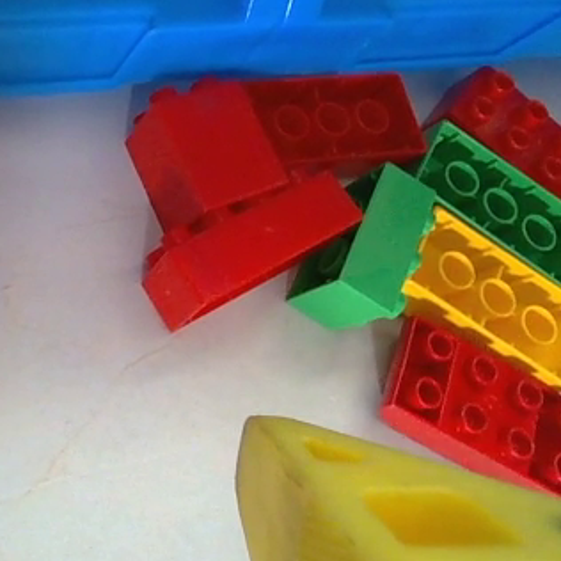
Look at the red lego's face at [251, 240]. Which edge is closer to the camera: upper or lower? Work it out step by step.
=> Normal (right, down, forward): x=0.46, y=-0.27, z=-0.85
Result: lower
